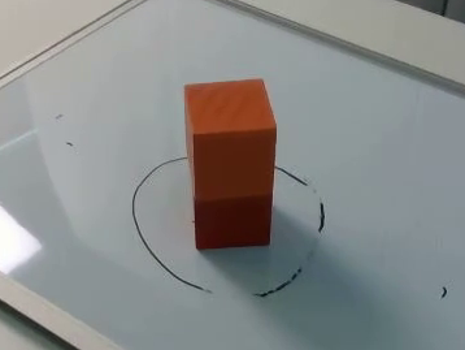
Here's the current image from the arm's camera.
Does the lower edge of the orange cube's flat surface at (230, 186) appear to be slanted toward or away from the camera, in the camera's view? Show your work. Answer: Normal (right, down, forward): [0.11, 0.68, -0.73]
Result: Away from the camera.
